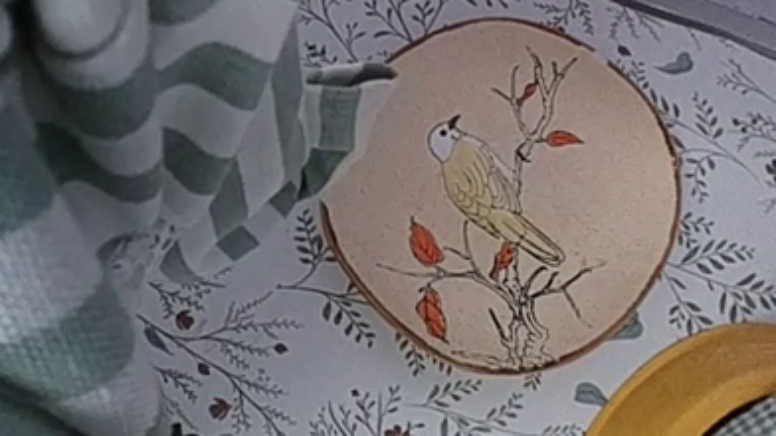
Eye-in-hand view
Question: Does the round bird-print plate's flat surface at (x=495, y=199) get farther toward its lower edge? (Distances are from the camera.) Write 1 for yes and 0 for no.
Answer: 0

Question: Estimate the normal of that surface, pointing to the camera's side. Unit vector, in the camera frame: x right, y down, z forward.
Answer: [-0.04, -0.30, -0.95]

